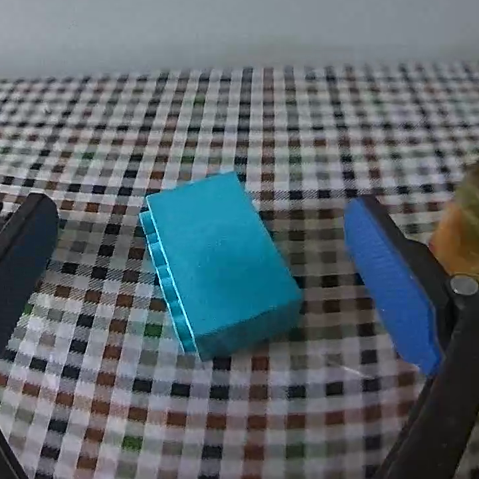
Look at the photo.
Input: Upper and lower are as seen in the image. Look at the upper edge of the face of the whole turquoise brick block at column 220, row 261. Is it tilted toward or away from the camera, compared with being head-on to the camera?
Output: away from the camera
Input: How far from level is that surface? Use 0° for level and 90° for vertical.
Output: 2 degrees
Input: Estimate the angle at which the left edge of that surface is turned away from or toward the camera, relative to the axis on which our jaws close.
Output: away from the camera by 5 degrees
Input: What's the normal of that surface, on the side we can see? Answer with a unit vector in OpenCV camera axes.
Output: (-0.01, -0.50, -0.87)
